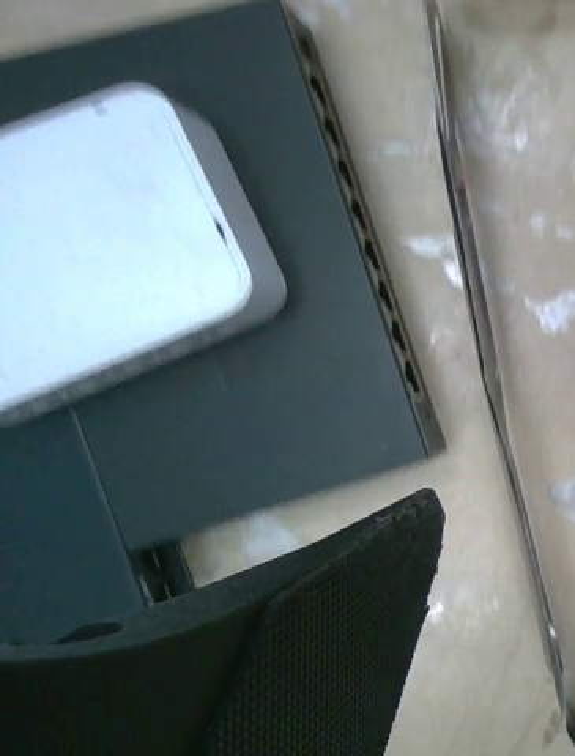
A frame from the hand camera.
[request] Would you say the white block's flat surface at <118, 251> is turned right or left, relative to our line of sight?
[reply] Left.
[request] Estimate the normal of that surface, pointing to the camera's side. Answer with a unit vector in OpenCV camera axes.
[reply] (-0.41, 0.02, -0.91)
